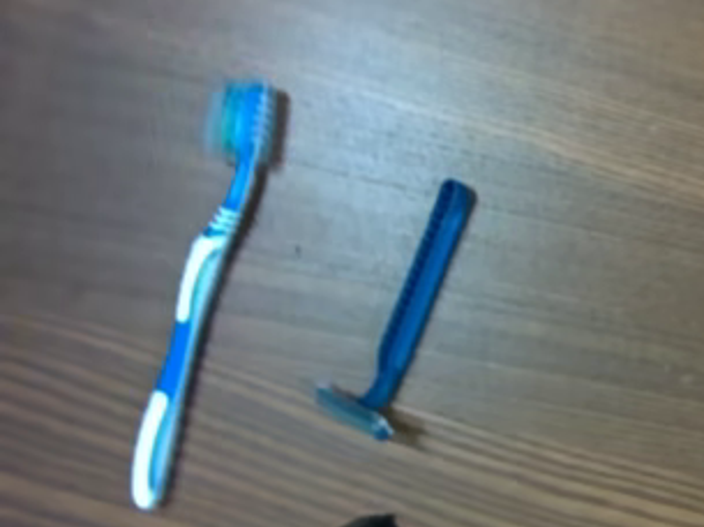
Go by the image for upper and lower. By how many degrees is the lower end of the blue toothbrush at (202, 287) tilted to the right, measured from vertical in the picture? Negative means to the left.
-17
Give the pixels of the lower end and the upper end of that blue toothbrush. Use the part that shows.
(133, 509) and (266, 84)
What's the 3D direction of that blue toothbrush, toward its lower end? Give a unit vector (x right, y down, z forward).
[-0.27, 0.96, 0.05]
